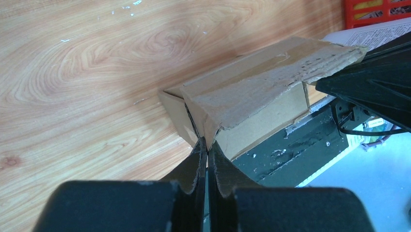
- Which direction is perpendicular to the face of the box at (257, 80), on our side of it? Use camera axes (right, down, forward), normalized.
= [-0.27, -0.79, -0.55]
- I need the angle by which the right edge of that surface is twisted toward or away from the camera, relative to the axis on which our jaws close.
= 16 degrees toward the camera
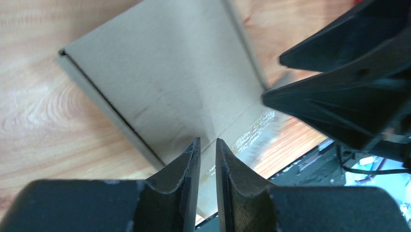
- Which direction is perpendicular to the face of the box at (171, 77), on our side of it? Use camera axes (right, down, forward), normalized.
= [0.50, 0.15, -0.85]
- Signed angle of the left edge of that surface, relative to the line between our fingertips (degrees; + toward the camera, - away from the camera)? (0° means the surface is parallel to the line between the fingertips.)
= 30
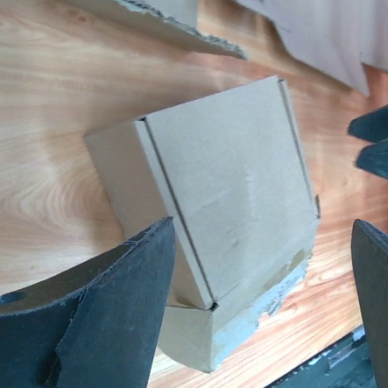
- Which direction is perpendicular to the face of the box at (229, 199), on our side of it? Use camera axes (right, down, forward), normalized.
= [0.60, -0.01, -0.80]
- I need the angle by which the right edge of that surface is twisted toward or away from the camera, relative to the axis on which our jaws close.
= 47 degrees away from the camera
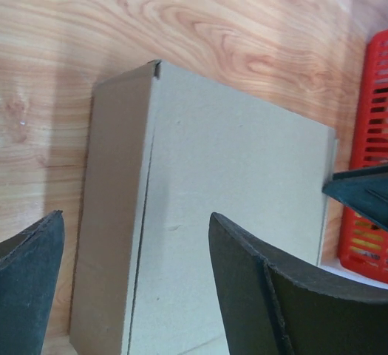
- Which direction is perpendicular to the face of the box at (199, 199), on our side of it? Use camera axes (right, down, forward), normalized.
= [0.74, 0.10, -0.66]
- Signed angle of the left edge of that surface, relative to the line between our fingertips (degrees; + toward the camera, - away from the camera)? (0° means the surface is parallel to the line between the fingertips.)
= 38
